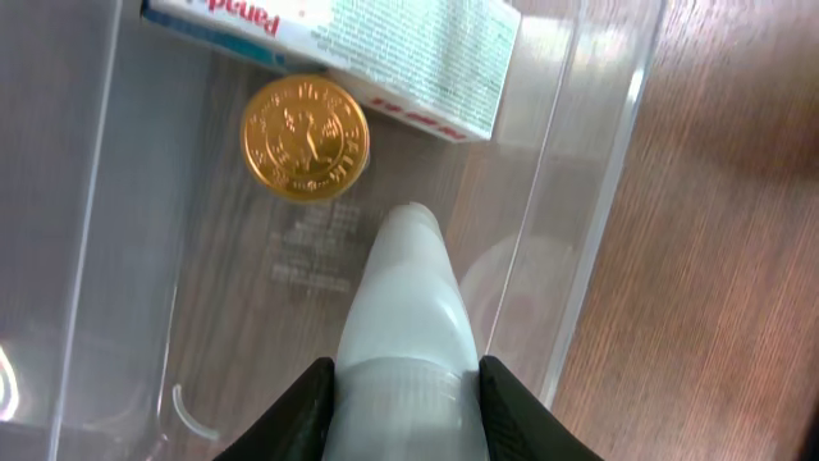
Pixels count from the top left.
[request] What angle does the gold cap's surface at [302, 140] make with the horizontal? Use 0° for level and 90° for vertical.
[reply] 3 deg
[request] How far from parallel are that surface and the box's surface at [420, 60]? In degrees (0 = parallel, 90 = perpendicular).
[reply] 26 deg
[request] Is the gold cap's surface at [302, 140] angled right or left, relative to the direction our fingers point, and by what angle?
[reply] 9 deg right
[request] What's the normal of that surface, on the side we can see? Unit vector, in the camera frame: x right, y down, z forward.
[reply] [0.15, 0.19, -0.97]
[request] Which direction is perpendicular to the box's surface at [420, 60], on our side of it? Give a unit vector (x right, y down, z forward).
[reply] [0.58, 0.19, -0.79]
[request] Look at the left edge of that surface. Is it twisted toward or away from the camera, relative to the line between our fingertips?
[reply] toward
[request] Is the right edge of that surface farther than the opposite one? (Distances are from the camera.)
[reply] yes
